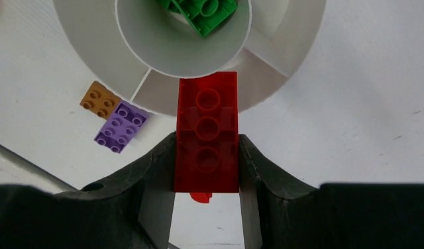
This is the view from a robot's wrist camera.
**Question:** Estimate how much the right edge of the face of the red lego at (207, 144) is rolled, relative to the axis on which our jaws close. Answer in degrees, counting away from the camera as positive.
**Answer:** -3

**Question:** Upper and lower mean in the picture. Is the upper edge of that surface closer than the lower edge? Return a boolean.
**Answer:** false

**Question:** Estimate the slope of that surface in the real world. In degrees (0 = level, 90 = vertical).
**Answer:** 52 degrees

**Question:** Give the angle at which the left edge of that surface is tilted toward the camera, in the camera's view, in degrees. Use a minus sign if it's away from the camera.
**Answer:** -6

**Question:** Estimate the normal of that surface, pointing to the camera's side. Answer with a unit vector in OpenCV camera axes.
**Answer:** x=-0.09, y=-0.26, z=-0.96

